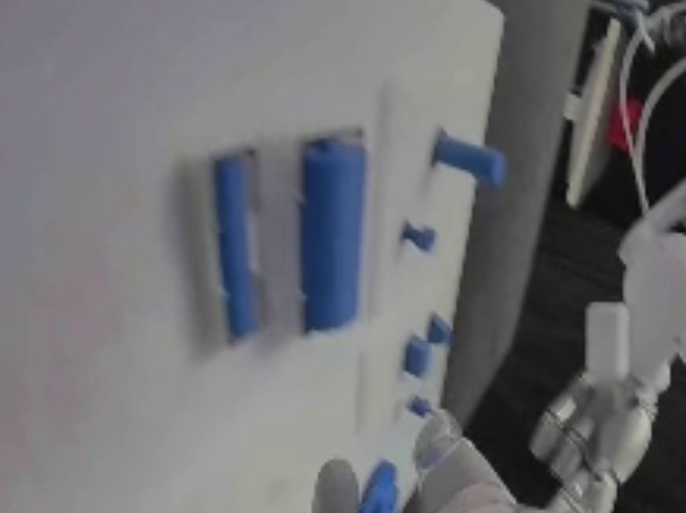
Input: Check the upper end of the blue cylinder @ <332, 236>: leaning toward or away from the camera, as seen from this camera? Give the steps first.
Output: Ends: upper <331, 139>; lower <334, 331>
Axis, lower to upper (right, down, forward): x=-0.02, y=-0.93, z=-0.37
Result: toward
